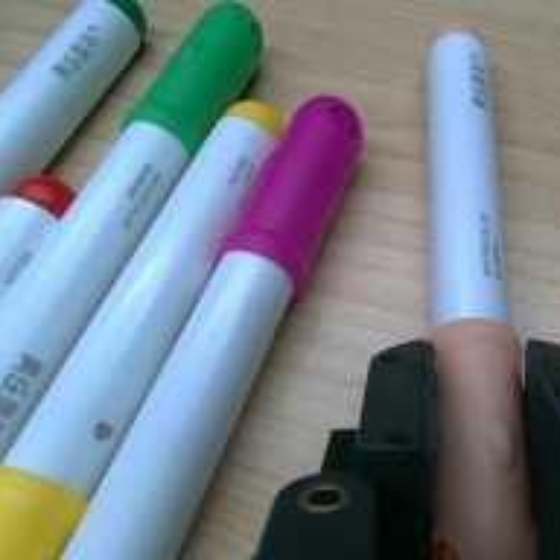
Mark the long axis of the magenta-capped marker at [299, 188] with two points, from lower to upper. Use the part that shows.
[255, 272] and [344, 102]
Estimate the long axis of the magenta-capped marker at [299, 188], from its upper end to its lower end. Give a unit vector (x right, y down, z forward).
x=-0.39, y=0.80, z=-0.46
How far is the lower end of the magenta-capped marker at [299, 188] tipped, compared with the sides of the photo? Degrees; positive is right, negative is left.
-28
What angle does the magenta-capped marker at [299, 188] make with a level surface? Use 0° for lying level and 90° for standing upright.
2 degrees
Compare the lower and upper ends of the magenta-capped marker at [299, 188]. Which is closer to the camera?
the lower end
